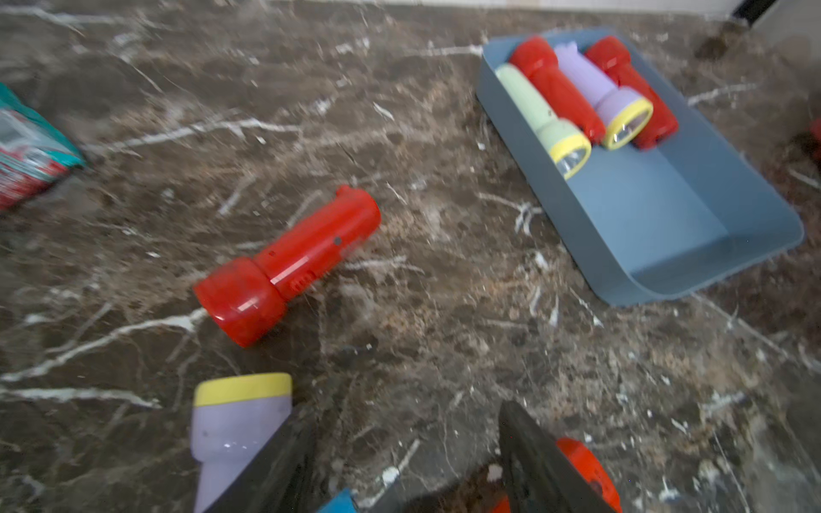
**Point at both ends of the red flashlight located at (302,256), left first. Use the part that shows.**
(217,324) and (372,198)

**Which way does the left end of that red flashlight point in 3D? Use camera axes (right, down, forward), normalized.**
[-0.63, 0.62, -0.47]

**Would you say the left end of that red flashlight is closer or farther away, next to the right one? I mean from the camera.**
Closer.

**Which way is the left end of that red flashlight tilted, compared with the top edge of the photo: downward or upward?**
Down.

